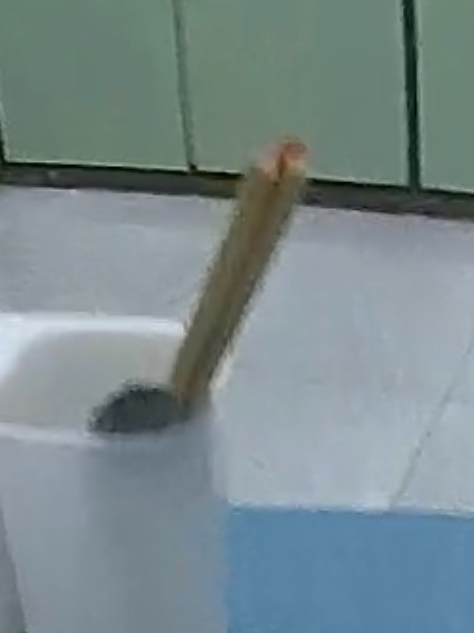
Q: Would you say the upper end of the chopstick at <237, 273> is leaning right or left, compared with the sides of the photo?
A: Right.
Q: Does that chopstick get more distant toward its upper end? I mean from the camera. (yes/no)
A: No.
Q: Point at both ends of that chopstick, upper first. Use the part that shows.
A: <296, 139> and <177, 408>
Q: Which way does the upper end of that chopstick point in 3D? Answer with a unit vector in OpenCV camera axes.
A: x=0.32, y=-0.68, z=-0.66
